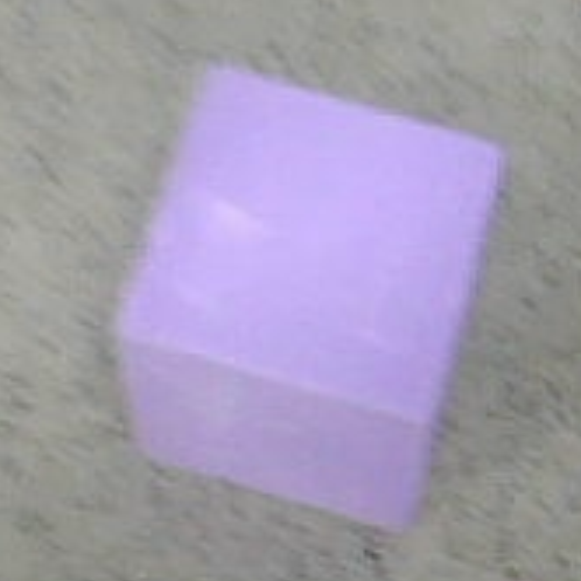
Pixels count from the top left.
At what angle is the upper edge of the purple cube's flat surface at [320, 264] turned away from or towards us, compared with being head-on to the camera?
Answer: 27° away.
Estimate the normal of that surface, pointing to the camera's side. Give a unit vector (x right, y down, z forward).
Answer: [0.03, -0.44, -0.90]
